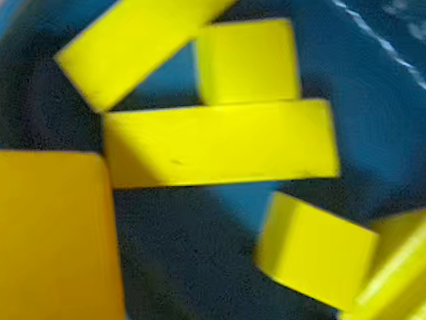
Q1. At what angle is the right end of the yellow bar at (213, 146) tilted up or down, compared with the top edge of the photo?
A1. Up by 4°

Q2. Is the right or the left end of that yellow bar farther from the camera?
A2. Right

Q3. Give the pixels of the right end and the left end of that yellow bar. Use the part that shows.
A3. (335, 138) and (104, 154)

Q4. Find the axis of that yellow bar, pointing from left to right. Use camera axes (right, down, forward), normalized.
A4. (0.98, -0.09, 0.16)

